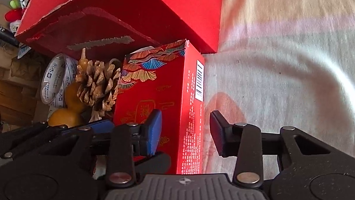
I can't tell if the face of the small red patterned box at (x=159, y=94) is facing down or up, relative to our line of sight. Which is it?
up
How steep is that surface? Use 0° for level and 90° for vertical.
2°
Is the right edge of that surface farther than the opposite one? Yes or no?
no
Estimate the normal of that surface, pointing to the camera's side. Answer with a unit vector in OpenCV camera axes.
x=-0.52, y=-0.25, z=-0.81
